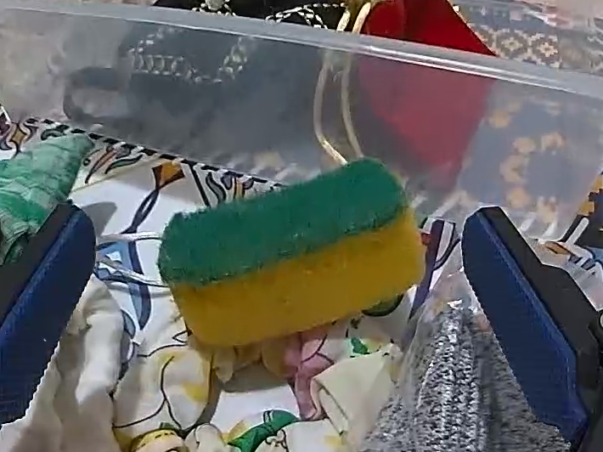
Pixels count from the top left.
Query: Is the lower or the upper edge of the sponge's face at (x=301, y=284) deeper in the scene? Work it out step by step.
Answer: Normal (right, down, forward): x=0.13, y=0.47, z=-0.87
Result: The lower edge
